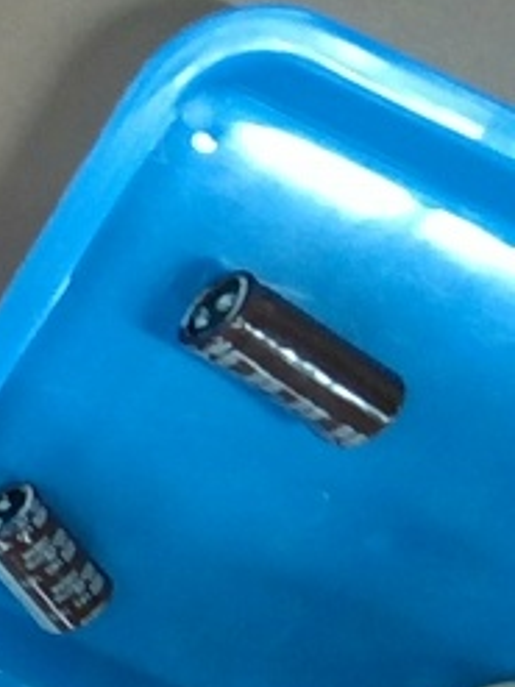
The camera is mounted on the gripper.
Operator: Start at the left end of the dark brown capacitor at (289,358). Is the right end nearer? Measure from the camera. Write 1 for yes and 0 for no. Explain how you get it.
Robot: Ends: right (388,424); left (198,297)
Axis, left to right (right, down, forward): x=0.72, y=0.55, z=0.43
Result: 0
